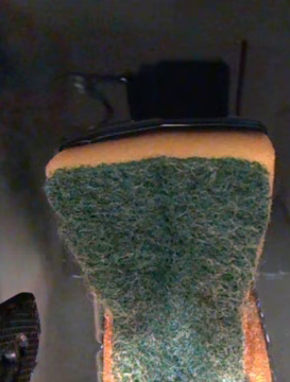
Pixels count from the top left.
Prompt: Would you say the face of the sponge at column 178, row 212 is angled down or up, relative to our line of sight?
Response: down

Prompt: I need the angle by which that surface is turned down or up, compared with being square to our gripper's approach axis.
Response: 5° up

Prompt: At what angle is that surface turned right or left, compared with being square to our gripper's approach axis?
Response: 3° left

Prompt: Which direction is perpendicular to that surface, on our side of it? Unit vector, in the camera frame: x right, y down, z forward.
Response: x=-0.15, y=0.35, z=-0.92

